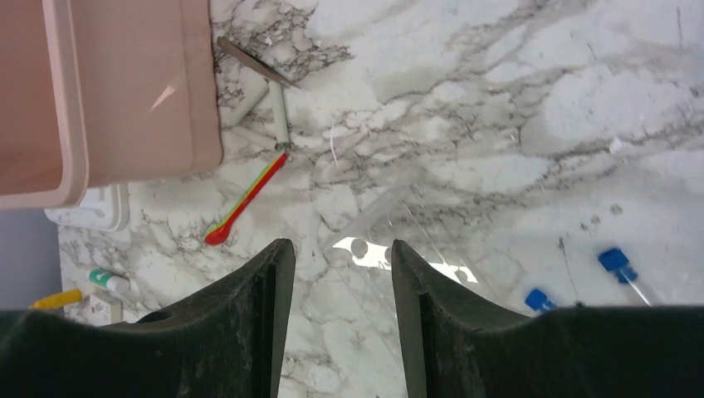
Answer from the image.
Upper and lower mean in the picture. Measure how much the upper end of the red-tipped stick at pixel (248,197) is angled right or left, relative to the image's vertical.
right by 39°

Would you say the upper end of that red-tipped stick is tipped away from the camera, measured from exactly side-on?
no

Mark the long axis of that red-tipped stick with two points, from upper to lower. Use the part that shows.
(285,152) and (208,245)

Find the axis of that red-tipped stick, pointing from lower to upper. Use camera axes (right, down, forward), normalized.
[0.65, -0.64, -0.41]

